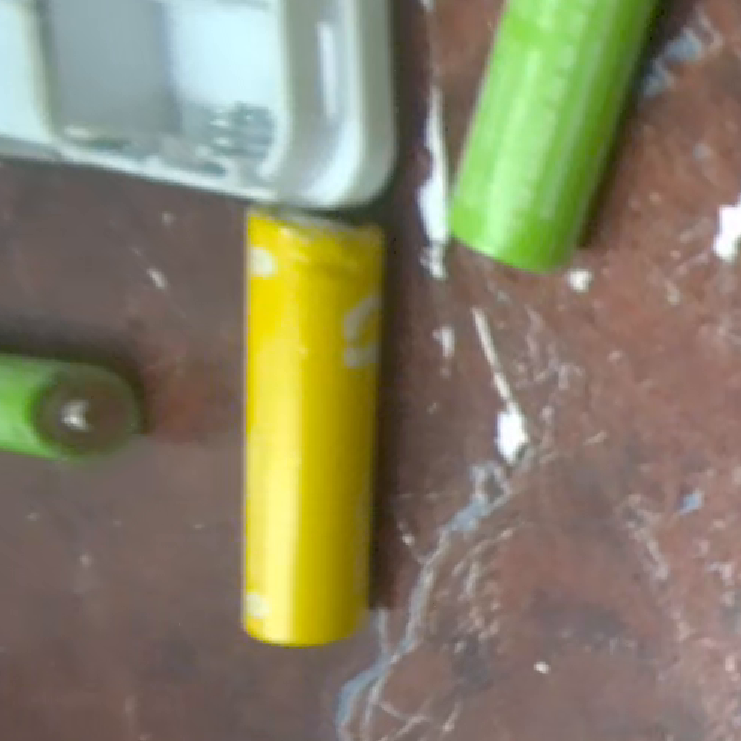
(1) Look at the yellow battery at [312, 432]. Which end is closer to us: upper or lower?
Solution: upper
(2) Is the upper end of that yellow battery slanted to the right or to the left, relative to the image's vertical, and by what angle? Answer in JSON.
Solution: {"direction": "right", "degrees": 1}
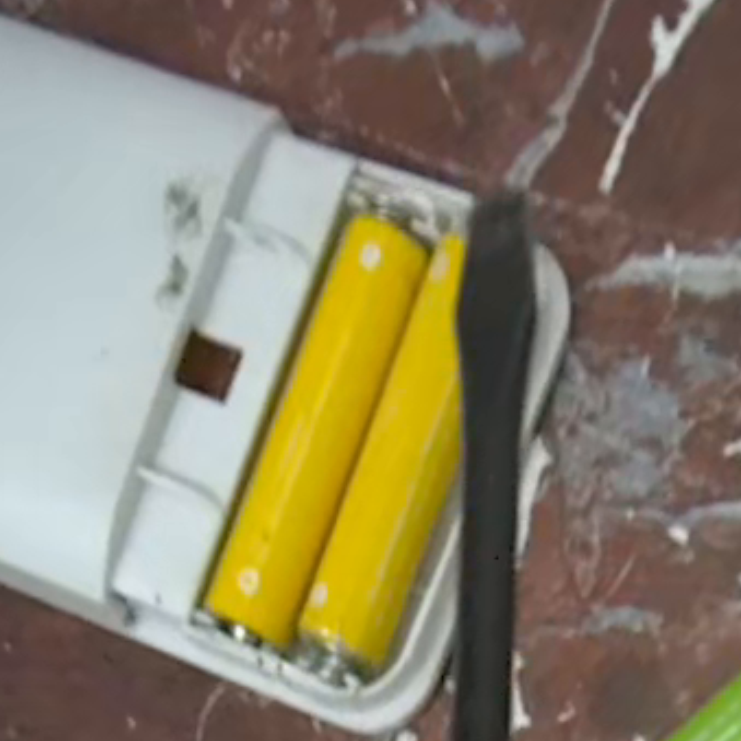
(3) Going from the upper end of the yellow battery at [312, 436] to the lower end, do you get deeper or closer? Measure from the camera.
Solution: closer
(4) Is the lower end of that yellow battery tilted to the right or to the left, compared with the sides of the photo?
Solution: left
